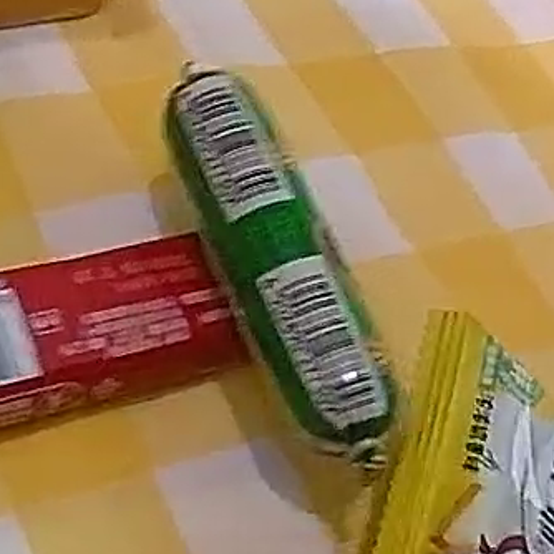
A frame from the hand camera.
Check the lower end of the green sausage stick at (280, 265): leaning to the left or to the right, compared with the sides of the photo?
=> right
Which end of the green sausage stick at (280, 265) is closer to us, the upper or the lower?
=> lower
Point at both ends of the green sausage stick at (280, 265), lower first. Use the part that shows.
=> (361, 465) and (196, 66)
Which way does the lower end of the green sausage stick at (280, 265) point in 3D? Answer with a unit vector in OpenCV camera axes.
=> x=0.35, y=0.86, z=-0.37
